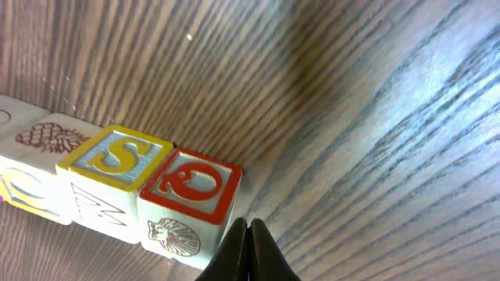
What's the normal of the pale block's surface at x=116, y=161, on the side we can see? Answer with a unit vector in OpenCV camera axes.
(0.19, -0.74, -0.65)
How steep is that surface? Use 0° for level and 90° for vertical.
84°.
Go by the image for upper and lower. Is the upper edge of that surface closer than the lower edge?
No.
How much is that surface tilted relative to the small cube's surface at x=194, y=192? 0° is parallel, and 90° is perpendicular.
1°.
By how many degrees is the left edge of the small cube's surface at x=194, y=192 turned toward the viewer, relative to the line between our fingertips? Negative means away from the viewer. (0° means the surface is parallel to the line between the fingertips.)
11
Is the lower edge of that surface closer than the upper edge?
Yes.
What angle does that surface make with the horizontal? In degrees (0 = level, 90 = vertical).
85°.
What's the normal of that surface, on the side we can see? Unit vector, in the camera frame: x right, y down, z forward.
(0.20, -0.74, -0.64)
